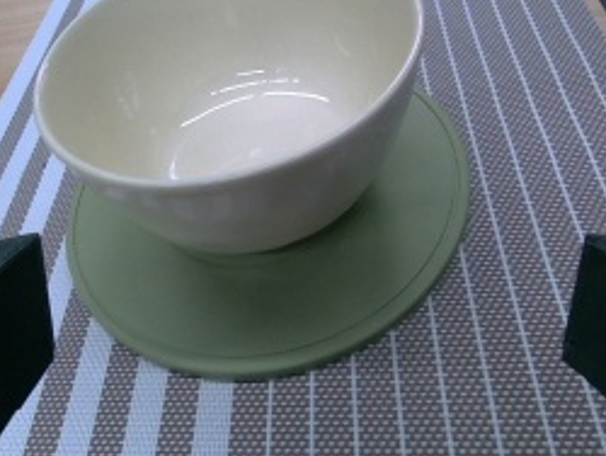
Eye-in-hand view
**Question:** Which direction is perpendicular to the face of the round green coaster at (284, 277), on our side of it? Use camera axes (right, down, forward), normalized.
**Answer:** [-0.14, -0.58, -0.81]

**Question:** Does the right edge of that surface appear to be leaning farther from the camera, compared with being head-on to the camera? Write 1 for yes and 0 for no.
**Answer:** 0

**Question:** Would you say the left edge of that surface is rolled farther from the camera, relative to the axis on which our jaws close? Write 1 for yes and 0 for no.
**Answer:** 1

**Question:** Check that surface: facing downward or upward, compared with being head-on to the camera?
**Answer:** upward

